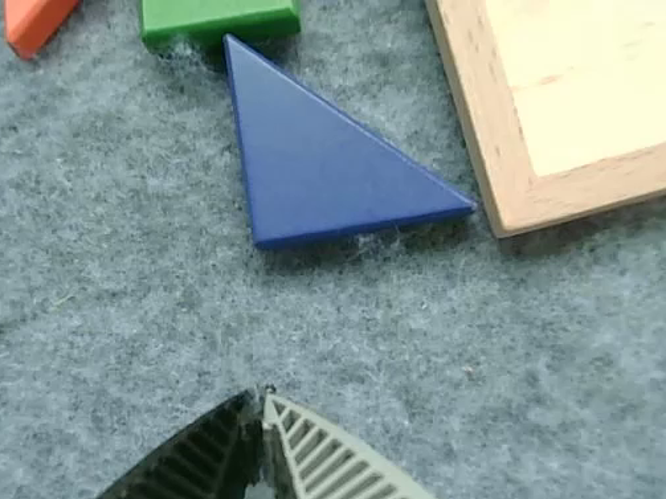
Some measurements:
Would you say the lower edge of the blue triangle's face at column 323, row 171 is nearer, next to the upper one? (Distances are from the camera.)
Yes
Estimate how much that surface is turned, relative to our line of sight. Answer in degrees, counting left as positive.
2
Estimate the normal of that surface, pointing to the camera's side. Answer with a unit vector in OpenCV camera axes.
(-0.02, -0.17, -0.99)
